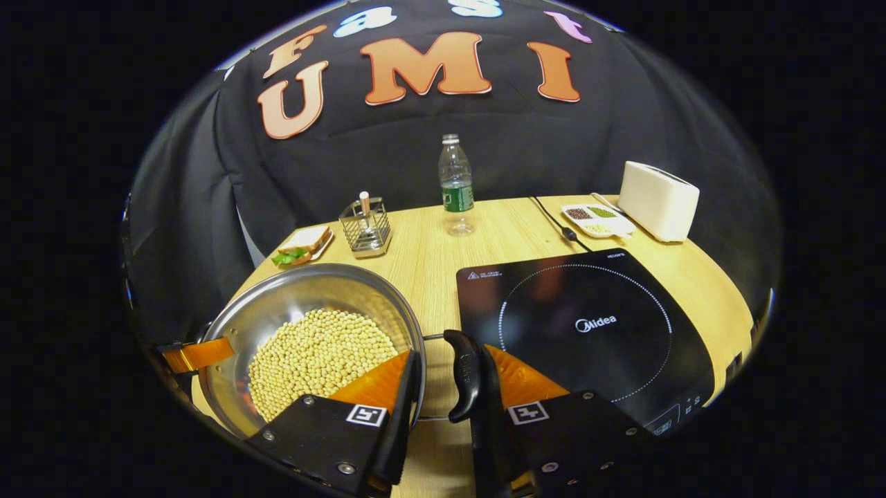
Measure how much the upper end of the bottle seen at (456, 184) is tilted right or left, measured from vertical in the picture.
7 deg left
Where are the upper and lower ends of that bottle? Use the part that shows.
(448, 134) and (462, 235)
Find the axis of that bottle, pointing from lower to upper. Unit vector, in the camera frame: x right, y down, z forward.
x=-0.13, y=-0.89, z=-0.43
